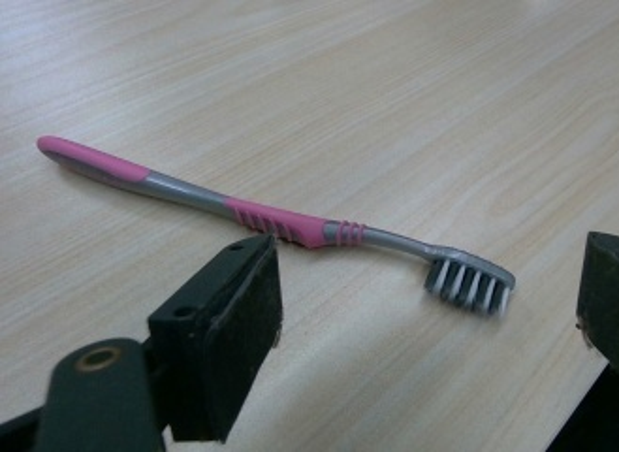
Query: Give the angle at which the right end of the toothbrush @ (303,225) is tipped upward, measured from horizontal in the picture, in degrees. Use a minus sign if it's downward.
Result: -15
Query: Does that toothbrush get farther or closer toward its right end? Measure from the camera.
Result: Closer
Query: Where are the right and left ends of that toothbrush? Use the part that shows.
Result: (514,282) and (33,153)
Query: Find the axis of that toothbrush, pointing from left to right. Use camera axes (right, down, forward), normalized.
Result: x=0.94, y=0.26, z=-0.21
